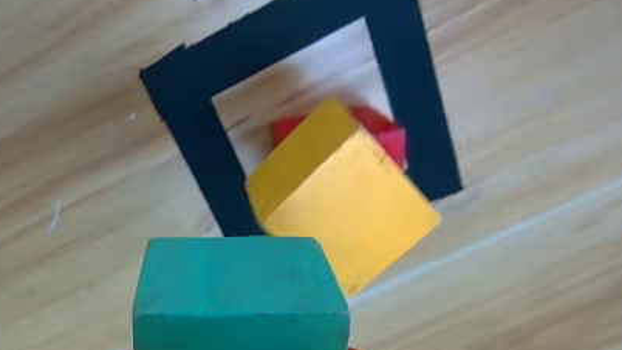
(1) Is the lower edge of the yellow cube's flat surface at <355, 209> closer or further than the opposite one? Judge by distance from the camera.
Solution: Further.
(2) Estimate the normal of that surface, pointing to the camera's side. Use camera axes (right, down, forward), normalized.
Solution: [0.20, 0.32, -0.93]
